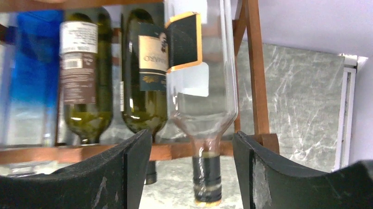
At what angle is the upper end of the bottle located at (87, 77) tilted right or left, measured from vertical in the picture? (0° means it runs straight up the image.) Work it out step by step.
Ends: upper (83, 3); lower (91, 144)
Result: 4° left.
